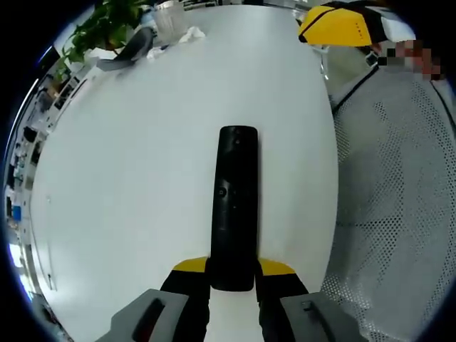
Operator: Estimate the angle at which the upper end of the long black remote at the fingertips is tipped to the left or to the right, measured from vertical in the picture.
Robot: 1° to the right
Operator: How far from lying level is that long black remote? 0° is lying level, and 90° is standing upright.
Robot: 0°
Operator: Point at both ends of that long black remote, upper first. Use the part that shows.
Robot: (236, 126) and (234, 291)
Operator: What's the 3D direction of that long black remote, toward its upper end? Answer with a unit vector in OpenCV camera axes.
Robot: [0.02, -0.95, 0.32]
